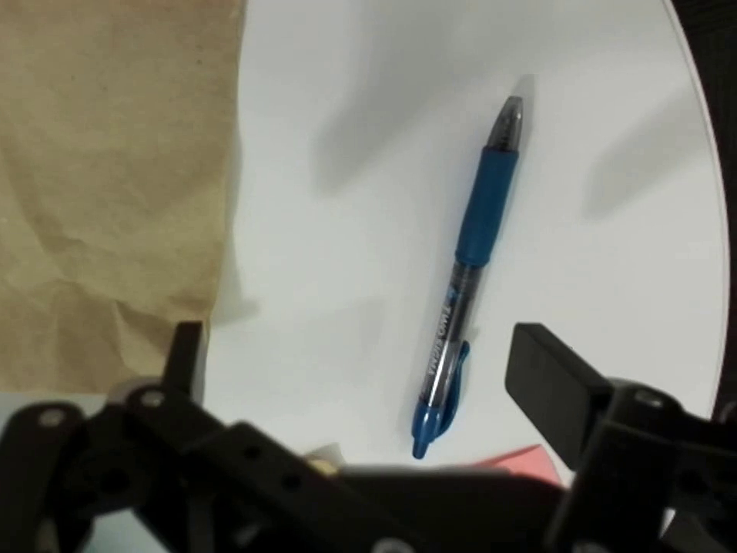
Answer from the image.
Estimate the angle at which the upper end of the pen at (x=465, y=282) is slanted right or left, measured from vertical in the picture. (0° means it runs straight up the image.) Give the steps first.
Ends: upper (x=512, y=96); lower (x=421, y=460)
Result: right by 14 degrees
